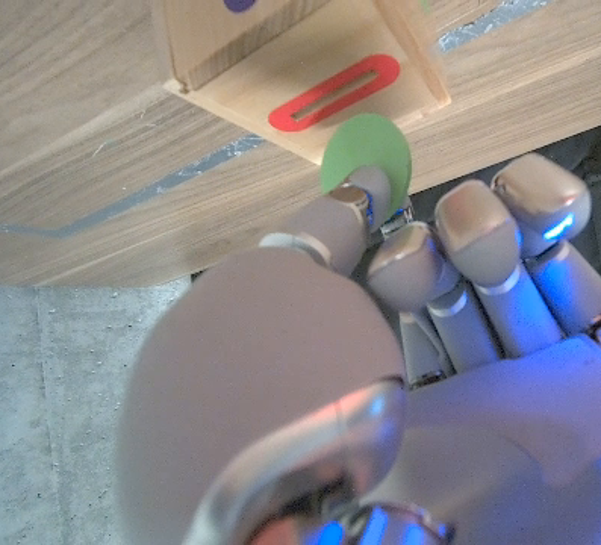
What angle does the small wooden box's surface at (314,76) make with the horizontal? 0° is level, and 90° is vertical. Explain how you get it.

Normal (right, down, forward): [0.20, 0.96, -0.21]
Up: [0.18, 0.96, -0.20]
Result: 1 degree

